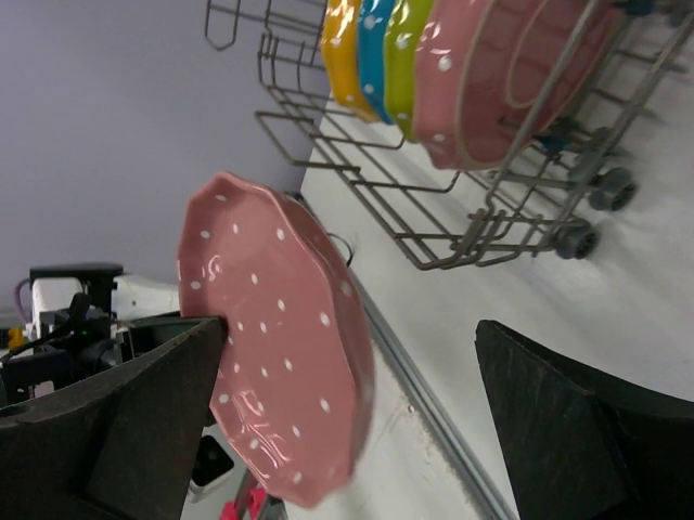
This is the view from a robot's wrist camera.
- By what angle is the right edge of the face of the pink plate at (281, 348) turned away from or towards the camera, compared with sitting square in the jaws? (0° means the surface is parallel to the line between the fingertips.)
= 46 degrees towards the camera.
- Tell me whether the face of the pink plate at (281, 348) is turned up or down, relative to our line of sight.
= Down.
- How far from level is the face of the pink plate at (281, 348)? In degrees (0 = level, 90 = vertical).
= 15 degrees.
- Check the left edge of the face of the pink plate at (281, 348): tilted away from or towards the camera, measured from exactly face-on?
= Away from the camera.
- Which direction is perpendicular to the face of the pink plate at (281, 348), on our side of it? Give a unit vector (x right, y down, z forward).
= [-0.73, 0.16, -0.67]
